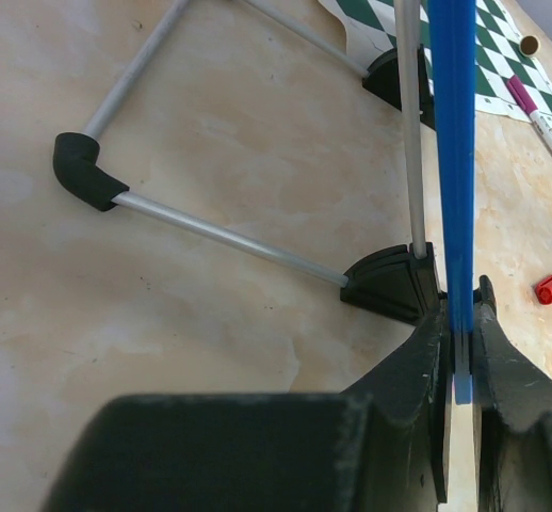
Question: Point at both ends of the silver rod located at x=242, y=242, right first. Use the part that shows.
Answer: x=348, y=281 and x=115, y=195

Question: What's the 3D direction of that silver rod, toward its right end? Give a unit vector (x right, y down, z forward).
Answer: [0.91, 0.36, 0.22]

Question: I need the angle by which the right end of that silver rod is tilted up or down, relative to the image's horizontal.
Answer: down by 20°

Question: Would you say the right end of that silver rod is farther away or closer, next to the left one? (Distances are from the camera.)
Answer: farther away

